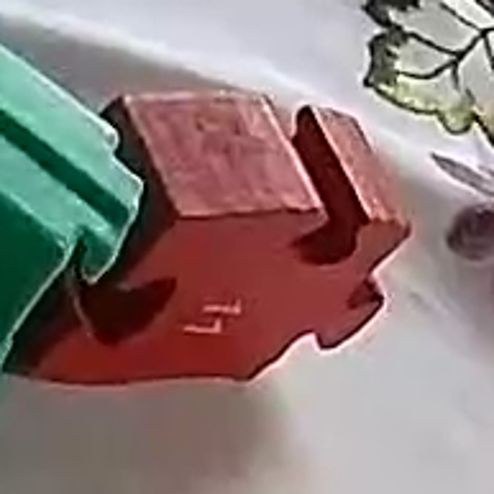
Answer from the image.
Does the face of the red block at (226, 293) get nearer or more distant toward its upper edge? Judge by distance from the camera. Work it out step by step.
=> Normal (right, down, forward): [0.41, 0.79, -0.46]
Result: Nearer.
